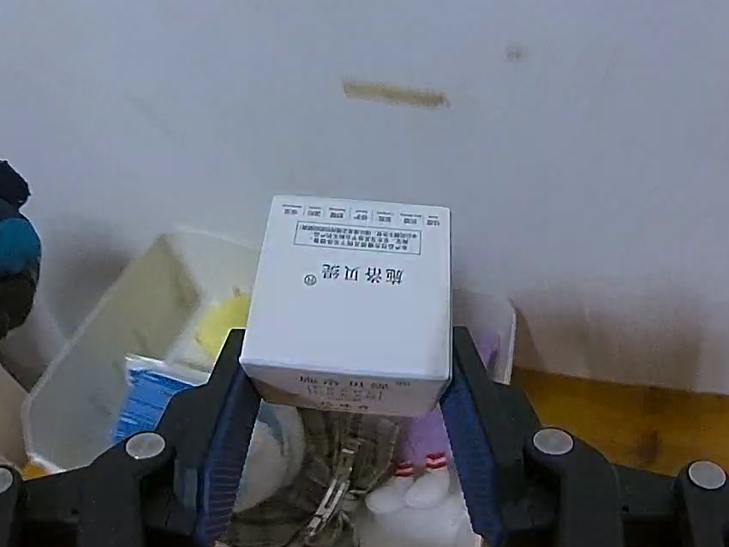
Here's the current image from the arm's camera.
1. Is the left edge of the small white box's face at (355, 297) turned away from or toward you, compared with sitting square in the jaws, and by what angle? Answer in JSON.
{"direction": "away", "degrees": 2}
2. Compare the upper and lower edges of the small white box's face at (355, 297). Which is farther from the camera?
The upper edge
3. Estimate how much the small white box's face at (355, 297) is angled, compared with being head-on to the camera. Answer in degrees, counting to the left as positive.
1
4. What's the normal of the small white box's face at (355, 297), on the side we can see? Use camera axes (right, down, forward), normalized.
(0.00, -0.42, -0.91)
